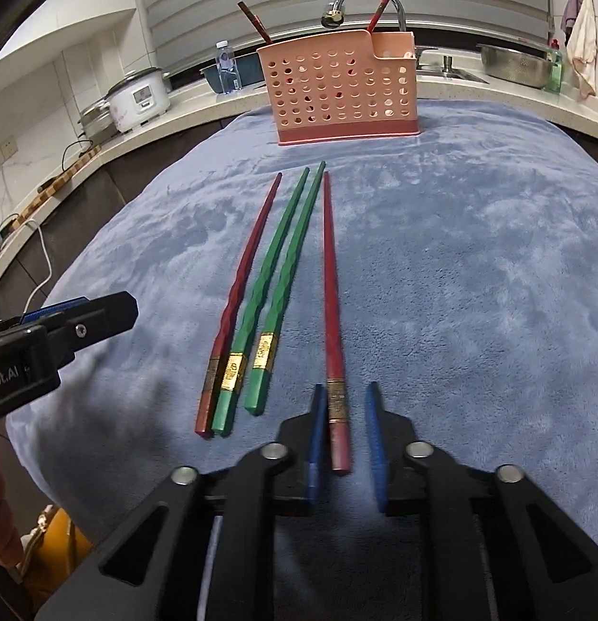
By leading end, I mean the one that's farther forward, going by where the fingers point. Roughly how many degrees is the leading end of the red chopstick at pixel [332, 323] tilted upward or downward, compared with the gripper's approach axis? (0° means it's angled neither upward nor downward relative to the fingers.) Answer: up by 38°
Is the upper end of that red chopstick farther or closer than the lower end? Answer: farther
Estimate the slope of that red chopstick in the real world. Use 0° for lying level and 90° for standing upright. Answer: 0°
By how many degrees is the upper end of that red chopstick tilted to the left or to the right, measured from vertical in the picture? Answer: left by 3°
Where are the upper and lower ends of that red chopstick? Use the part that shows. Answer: [326, 171] and [342, 475]
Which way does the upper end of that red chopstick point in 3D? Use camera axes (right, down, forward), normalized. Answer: [0.03, -0.77, 0.64]
